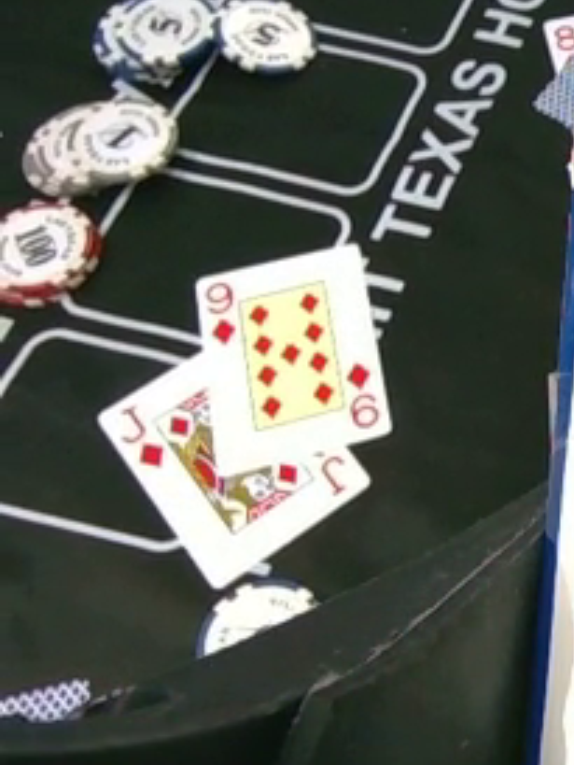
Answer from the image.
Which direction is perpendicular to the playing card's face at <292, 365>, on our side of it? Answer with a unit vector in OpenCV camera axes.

[-0.35, -0.41, -0.84]

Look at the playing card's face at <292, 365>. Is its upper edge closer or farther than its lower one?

farther

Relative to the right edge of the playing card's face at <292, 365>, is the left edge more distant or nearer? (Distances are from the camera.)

more distant

